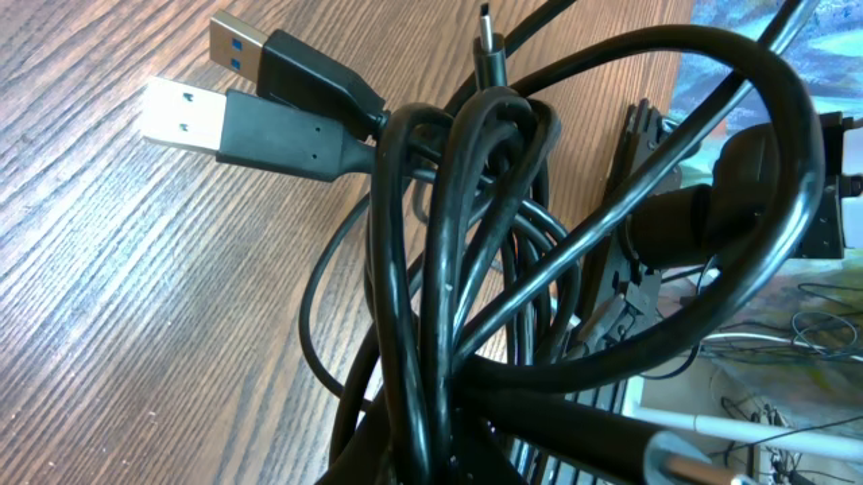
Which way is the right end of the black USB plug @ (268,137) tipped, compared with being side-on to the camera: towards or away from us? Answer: Away.
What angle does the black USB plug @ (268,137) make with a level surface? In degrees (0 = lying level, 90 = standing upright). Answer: 1°.
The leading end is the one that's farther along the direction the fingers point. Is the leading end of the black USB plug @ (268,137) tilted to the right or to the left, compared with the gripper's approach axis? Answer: Right.
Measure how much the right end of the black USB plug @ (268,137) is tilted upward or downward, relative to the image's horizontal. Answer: Down by 13°.
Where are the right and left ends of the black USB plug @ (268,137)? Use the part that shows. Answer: (373,160) and (143,109)
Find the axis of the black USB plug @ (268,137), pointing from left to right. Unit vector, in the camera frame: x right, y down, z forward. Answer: (0.85, 0.11, 0.51)
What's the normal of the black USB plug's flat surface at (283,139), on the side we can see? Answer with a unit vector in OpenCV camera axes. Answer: (0.52, 0.15, -0.84)
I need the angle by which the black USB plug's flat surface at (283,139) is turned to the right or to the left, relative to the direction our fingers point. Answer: Right by 33°.
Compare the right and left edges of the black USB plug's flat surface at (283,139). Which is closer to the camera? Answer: Left.
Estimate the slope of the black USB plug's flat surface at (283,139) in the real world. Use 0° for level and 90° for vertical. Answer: 18°.
